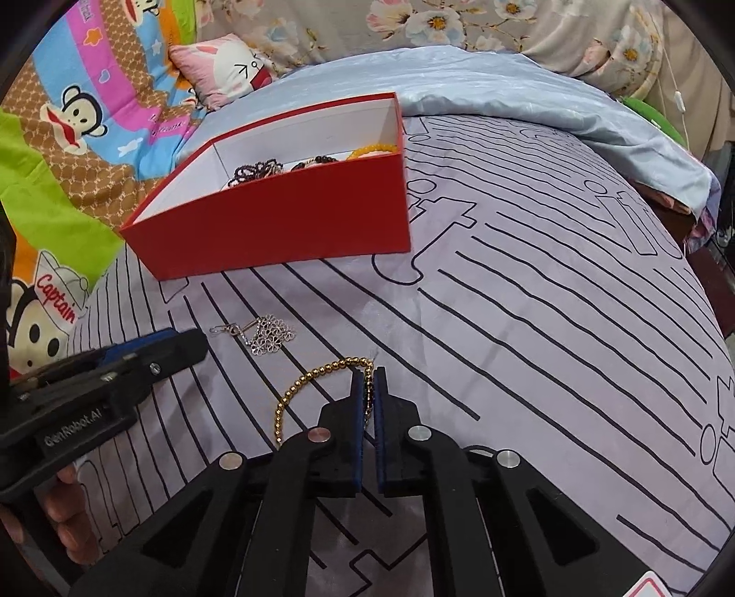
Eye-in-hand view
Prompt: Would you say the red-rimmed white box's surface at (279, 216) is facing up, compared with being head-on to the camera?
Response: no

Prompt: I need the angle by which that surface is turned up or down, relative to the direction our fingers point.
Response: down by 41°

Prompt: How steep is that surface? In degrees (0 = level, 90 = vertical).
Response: 89°

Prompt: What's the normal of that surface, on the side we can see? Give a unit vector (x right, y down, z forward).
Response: (-0.05, 0.81, -0.59)

